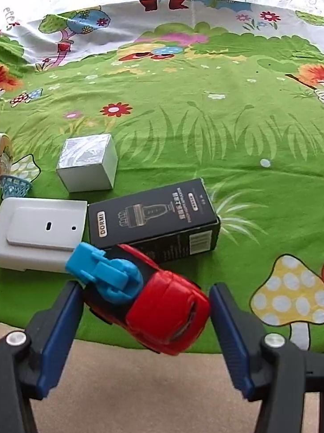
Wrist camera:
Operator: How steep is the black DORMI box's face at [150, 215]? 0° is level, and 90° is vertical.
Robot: 1 degree
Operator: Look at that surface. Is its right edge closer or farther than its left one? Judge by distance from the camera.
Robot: closer
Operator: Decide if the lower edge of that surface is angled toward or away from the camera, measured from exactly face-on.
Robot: toward the camera
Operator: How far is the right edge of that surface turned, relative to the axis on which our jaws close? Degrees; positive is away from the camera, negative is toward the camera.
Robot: -8
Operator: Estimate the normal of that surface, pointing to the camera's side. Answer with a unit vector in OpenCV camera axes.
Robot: [-0.10, -0.54, -0.83]
